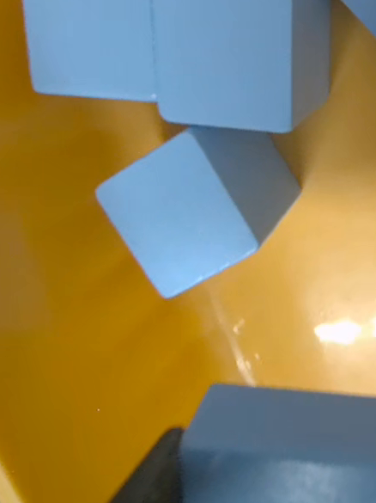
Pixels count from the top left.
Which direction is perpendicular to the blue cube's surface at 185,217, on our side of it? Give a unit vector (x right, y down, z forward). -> (-0.42, 0.41, -0.81)
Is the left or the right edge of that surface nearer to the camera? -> Right
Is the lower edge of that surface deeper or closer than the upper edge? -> Deeper
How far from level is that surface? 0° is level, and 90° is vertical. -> 1 degree
